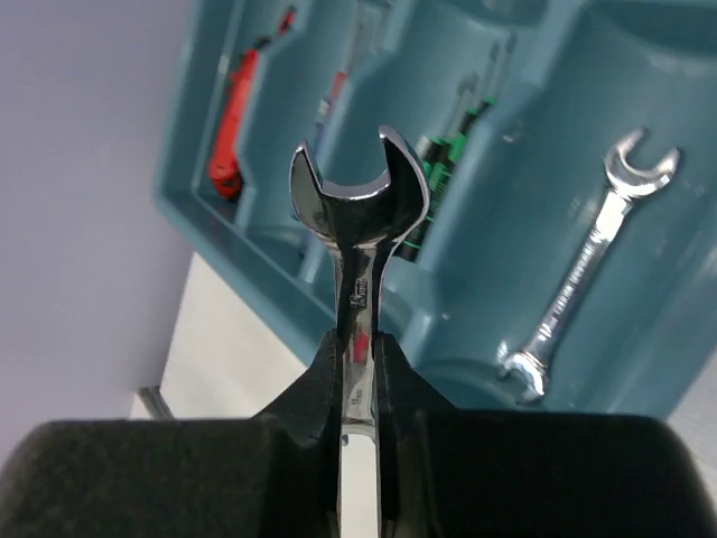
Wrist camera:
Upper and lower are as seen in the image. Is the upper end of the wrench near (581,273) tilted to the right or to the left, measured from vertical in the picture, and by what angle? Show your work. Ends: upper (656,131); lower (513,399)
Result: 28 degrees to the right
